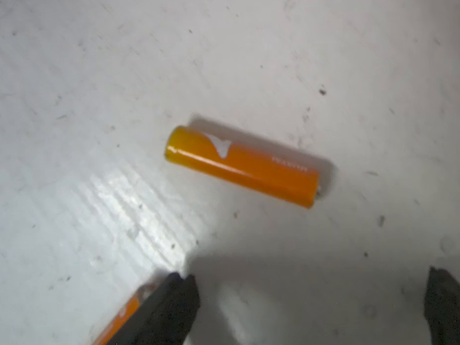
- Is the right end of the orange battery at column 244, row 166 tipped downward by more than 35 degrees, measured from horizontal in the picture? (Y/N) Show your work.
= Ends: right column 317, row 190; left column 168, row 140
Result: N
